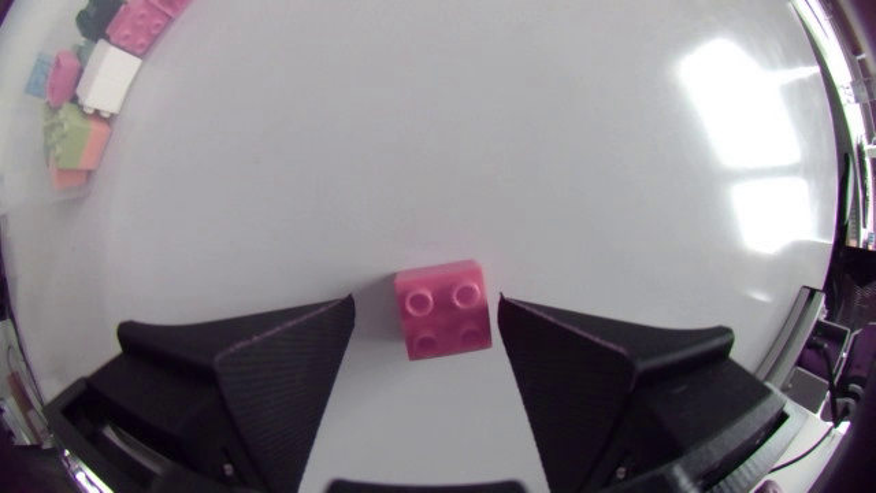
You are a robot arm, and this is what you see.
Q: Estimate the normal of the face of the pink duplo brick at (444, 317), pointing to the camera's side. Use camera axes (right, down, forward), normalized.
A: [0.06, 0.10, -0.99]
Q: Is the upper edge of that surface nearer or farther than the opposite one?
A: nearer
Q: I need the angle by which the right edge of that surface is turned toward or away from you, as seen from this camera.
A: 5° away
